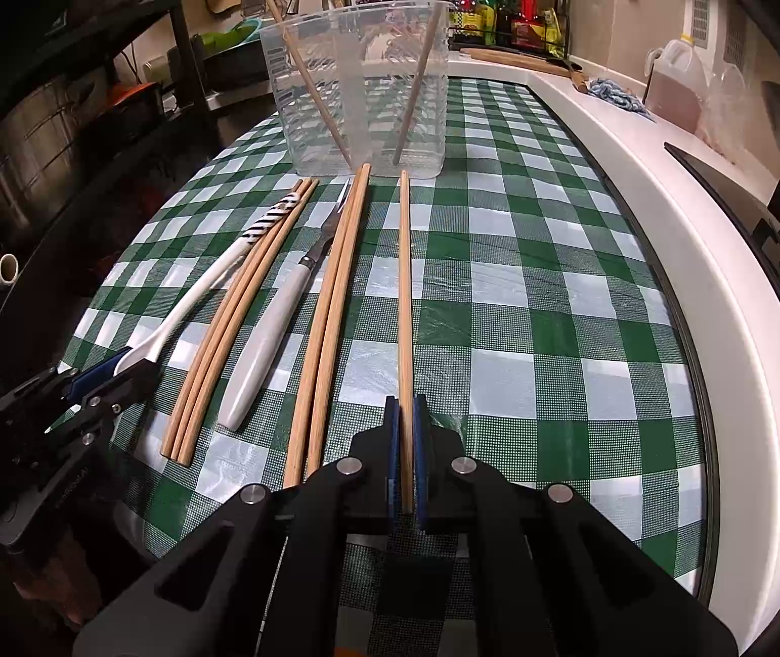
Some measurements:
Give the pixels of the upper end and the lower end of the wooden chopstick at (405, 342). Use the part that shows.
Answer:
(404, 170) and (406, 513)
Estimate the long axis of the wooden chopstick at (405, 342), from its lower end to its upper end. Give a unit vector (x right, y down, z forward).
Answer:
x=0.02, y=-0.82, z=0.58
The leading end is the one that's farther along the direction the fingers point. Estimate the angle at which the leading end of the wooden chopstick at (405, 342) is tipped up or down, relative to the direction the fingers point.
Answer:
40° up
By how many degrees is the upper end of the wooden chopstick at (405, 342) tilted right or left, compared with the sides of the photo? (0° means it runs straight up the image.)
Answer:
0°
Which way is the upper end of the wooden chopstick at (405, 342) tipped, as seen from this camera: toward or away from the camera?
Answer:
away
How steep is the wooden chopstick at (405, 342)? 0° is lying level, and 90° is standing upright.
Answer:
1°
